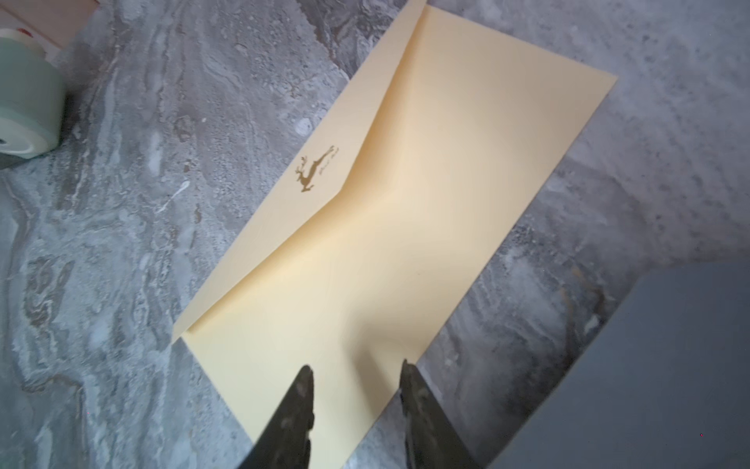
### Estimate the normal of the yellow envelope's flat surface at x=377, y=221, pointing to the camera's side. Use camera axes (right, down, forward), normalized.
[-0.20, -0.21, -0.96]

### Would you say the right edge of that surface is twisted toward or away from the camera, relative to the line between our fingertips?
toward

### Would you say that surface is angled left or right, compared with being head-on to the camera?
left

